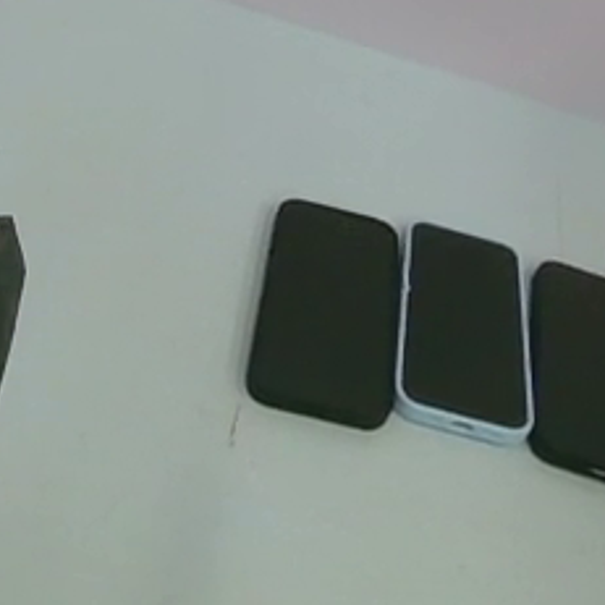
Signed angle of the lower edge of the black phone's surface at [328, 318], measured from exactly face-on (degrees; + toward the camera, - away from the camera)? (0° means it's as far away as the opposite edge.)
42
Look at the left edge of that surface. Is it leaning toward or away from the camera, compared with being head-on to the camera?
Toward
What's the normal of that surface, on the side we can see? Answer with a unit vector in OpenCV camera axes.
(0.26, -0.65, -0.71)
